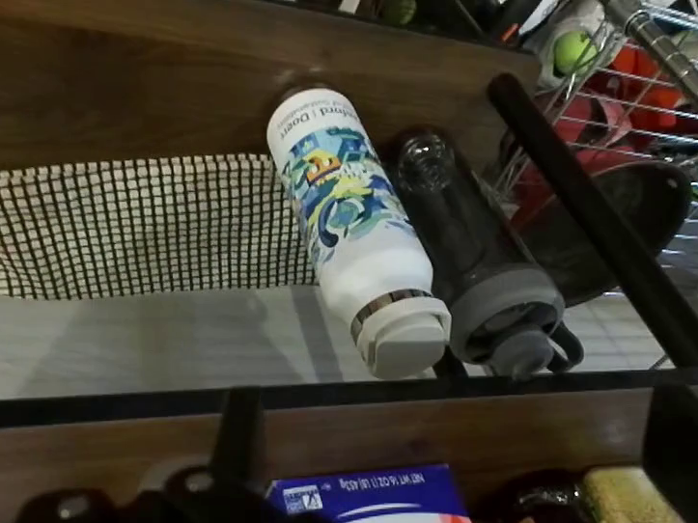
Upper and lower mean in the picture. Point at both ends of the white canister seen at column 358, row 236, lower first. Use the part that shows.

column 414, row 374 and column 298, row 91

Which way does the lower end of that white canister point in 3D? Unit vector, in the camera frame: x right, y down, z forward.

[0.30, 0.75, -0.59]

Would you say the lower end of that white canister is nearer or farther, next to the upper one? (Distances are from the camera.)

nearer

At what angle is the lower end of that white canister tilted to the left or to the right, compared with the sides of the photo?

22° to the right

